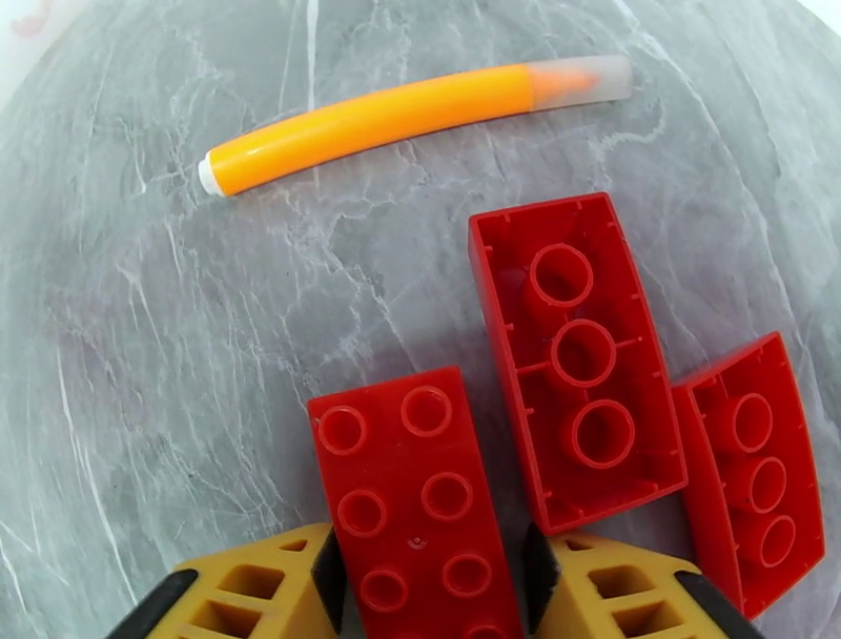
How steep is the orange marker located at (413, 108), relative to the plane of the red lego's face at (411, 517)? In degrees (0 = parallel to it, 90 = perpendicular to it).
0°
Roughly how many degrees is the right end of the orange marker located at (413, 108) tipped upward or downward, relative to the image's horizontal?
up by 14°
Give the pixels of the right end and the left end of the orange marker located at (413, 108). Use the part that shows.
(632, 74) and (201, 182)
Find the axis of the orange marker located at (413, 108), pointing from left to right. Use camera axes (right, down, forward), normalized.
[0.96, -0.28, -0.01]
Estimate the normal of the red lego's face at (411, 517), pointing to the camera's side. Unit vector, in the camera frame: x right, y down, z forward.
[-0.09, -0.26, -0.96]
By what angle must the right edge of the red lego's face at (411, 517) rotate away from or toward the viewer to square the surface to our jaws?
turn it away from the viewer by 3°
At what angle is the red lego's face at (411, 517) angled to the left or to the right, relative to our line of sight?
left by 6°
